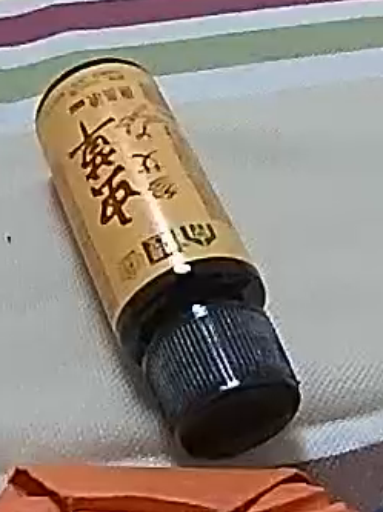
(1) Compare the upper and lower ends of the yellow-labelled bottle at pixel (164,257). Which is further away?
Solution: The upper end
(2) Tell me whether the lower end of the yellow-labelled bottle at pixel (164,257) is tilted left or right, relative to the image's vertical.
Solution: Right
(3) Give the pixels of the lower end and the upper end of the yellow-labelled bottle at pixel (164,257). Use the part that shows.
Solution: (249,448) and (78,66)
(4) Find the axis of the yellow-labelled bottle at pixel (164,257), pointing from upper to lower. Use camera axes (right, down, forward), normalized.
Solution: [0.36, 0.77, -0.52]
